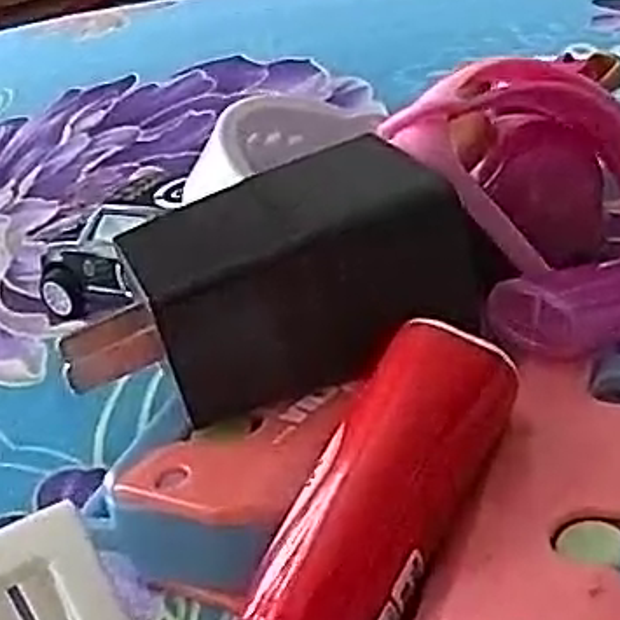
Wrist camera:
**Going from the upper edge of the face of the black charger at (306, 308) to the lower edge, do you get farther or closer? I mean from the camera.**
farther

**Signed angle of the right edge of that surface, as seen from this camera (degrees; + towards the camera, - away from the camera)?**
-15

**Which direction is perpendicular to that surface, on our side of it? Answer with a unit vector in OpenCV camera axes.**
x=0.24, y=0.36, z=-0.90

